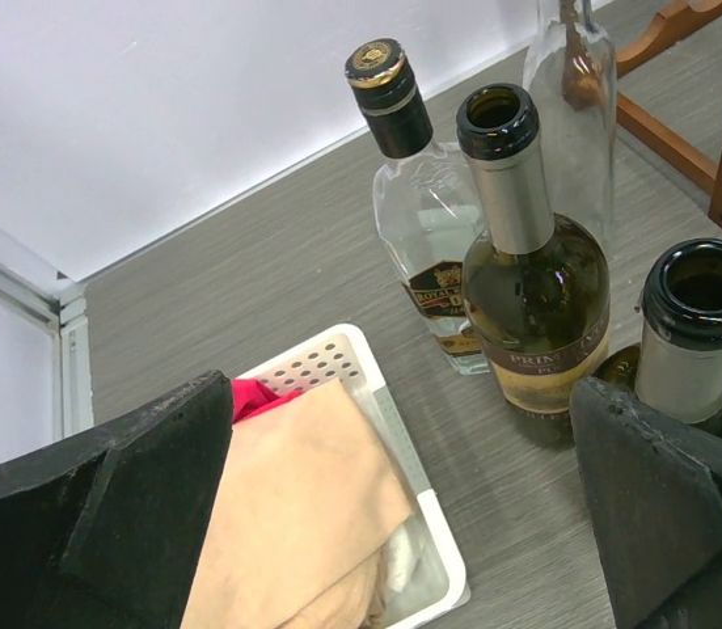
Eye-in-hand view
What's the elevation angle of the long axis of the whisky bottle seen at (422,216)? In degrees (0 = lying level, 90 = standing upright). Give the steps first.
Ends: upper (382,38); lower (459,378)
Axis, lower to upper (right, down, forward): [-0.25, -0.63, -0.74]
Up: [-0.37, -0.49, -0.79]
Result: 79 degrees

